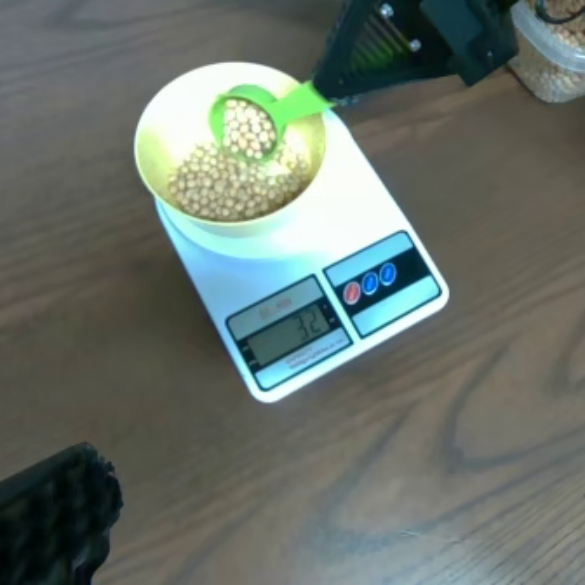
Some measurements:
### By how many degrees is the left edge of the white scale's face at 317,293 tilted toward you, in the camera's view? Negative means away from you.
2

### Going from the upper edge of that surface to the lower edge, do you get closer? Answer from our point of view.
Yes.

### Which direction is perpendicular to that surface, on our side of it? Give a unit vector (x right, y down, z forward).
(0.00, -0.29, -0.96)

